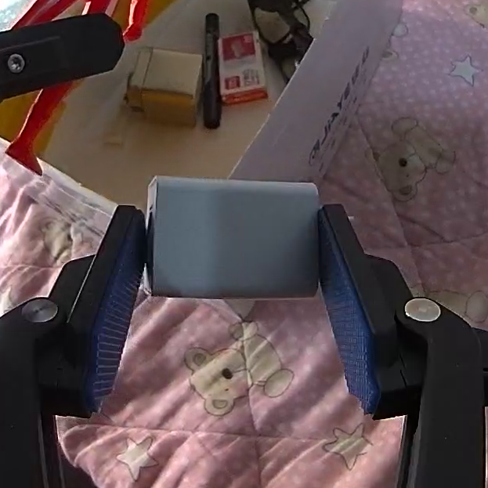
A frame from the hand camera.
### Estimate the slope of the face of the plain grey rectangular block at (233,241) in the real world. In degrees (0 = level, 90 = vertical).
31°.

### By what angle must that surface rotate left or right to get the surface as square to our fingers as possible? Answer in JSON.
{"turn": "left", "degrees": 5}

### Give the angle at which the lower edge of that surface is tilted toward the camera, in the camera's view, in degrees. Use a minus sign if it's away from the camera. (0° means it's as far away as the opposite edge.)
0

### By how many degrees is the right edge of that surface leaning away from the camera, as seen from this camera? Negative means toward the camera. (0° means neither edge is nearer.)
5

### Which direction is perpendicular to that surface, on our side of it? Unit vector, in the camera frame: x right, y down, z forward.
(0.11, 0.01, -0.99)

